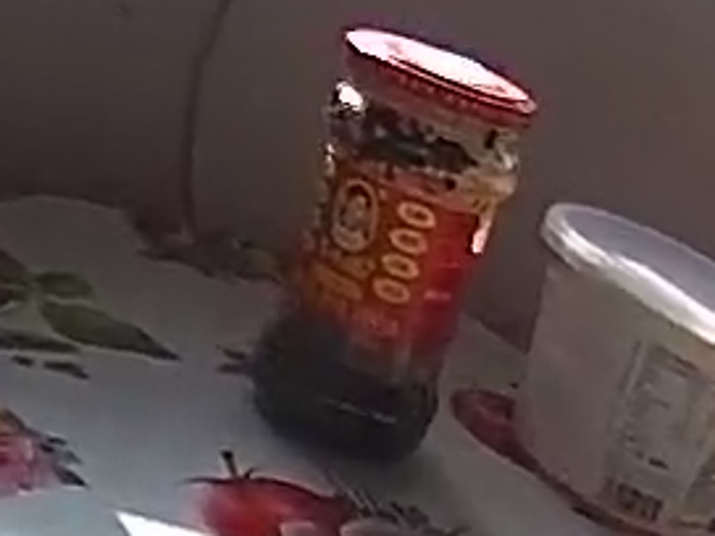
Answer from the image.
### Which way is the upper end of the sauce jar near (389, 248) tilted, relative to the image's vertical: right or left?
Right.

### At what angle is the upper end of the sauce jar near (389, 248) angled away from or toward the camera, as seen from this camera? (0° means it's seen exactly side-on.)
Toward by 15°.

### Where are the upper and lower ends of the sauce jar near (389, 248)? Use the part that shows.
(442, 46) and (328, 448)

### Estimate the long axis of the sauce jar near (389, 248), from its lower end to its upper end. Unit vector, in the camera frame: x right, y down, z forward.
(0.30, -0.91, -0.28)

